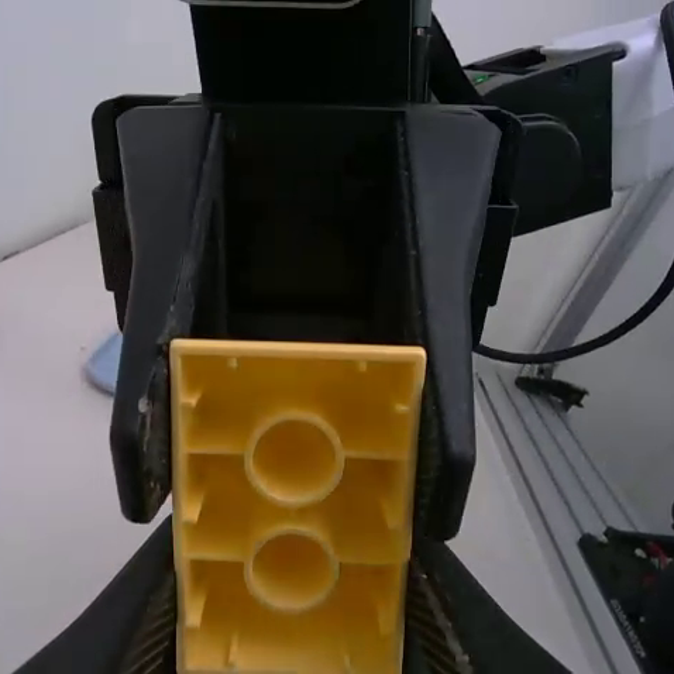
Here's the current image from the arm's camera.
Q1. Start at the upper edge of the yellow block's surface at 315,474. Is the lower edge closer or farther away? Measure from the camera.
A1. Farther away

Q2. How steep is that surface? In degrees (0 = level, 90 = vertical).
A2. 75°

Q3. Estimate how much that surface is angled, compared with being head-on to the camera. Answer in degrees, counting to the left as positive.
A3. -1

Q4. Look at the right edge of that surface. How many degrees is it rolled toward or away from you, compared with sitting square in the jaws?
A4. 2° toward me

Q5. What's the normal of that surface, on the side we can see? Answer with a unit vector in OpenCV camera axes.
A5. [0.06, 0.15, -0.99]

